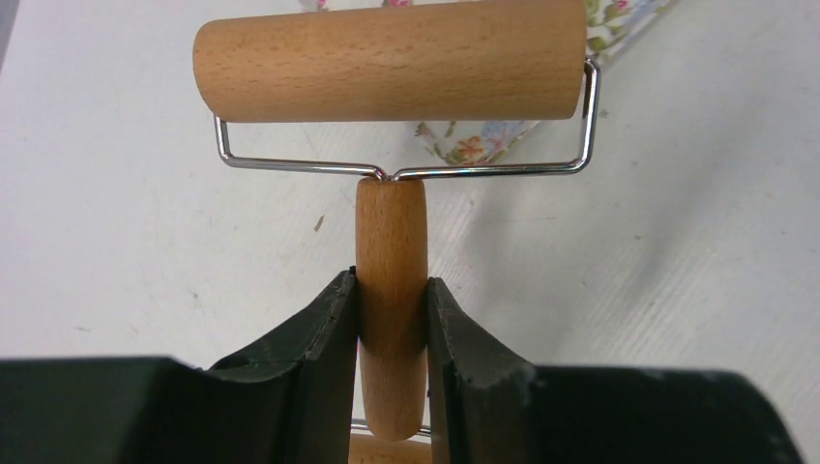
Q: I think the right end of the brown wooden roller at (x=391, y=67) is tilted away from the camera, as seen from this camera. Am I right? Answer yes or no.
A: no
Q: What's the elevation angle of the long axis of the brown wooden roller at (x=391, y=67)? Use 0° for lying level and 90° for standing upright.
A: 6 deg
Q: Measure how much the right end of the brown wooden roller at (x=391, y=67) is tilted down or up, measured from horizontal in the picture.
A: 1 deg up
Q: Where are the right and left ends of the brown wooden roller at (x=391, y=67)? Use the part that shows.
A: (x=583, y=65) and (x=194, y=71)
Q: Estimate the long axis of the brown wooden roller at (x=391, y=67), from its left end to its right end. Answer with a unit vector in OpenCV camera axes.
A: [0.98, 0.07, -0.20]
